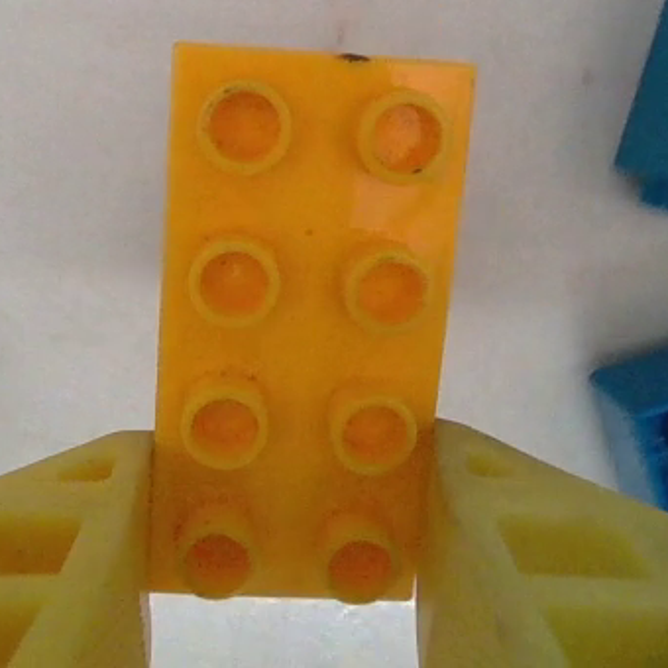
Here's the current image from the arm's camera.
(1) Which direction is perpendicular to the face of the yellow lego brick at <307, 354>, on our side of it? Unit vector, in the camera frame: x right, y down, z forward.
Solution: [0.06, 0.31, -0.95]
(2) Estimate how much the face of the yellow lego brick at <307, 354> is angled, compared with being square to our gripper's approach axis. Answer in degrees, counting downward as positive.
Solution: -19
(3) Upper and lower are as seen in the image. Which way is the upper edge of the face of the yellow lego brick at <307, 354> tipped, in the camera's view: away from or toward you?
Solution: Toward me.
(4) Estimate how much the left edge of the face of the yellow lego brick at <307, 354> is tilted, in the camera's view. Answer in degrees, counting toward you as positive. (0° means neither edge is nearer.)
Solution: 2
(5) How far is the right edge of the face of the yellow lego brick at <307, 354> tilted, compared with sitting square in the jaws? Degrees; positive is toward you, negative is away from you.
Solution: 0
